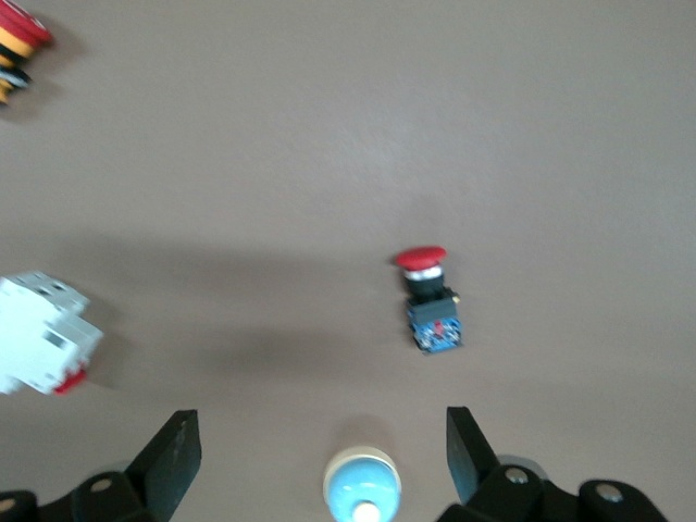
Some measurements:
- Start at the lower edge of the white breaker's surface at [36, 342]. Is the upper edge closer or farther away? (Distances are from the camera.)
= Closer.
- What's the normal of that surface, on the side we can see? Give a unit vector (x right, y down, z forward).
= [0.09, 0.09, -0.99]
